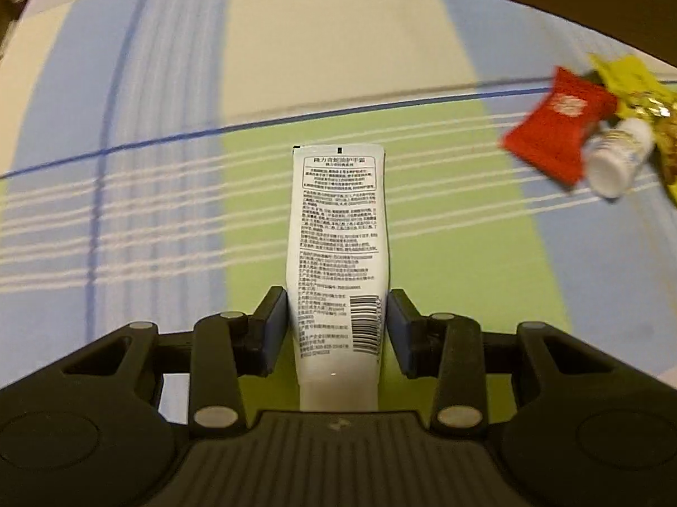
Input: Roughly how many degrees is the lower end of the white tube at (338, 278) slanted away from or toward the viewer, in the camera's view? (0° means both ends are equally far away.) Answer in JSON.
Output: {"direction": "toward", "degrees": 19}
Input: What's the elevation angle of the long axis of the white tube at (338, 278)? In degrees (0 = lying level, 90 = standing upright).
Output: 3°.
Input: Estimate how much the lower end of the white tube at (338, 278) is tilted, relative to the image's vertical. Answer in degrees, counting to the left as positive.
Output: 0
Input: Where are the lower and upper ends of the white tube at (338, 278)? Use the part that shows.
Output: (337, 411) and (338, 144)
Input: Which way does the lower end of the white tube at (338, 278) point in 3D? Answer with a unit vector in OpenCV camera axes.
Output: (0.00, 0.93, -0.36)
